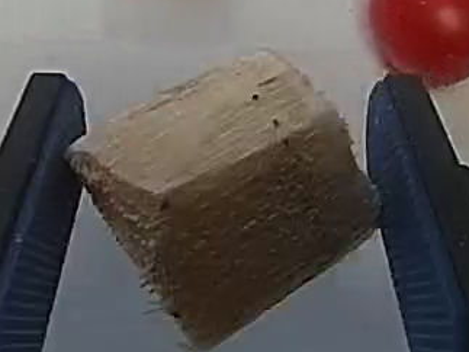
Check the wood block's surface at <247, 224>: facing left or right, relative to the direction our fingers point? Right.
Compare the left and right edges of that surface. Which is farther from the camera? The right edge.
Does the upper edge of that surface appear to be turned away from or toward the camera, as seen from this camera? Toward the camera.
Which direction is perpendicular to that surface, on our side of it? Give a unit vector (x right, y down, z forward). x=0.42, y=0.33, z=-0.85
